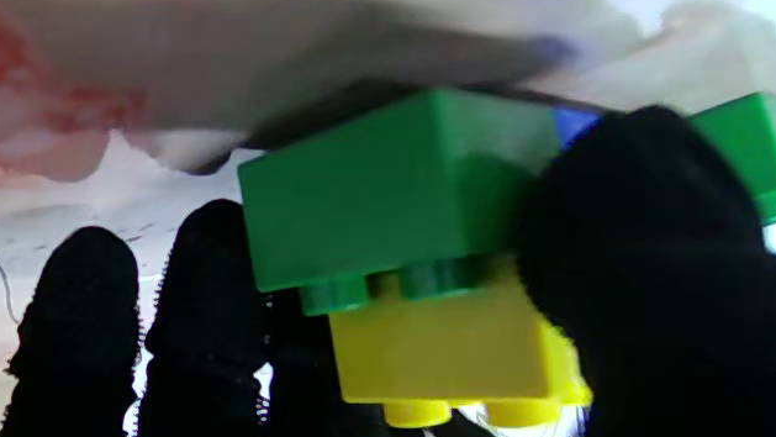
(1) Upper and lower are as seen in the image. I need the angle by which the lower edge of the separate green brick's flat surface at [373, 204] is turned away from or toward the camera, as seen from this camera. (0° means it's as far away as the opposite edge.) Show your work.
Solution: Normal (right, down, forward): [-0.44, -0.04, -0.90]
Result: 4° toward the camera.
